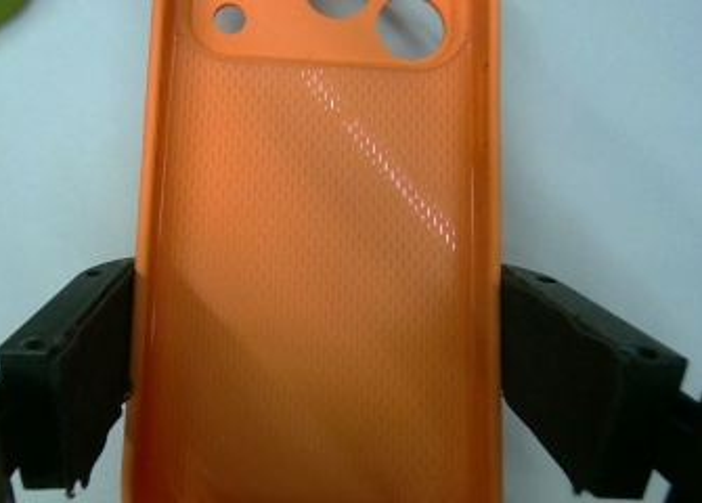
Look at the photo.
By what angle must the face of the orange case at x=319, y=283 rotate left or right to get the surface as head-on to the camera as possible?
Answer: Turn it left by 8 degrees
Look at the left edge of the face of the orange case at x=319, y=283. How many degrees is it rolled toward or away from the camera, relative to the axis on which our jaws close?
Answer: Toward by 1 degree
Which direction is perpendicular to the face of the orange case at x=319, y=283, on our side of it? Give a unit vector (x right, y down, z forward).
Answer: x=0.20, y=-0.14, z=-0.97
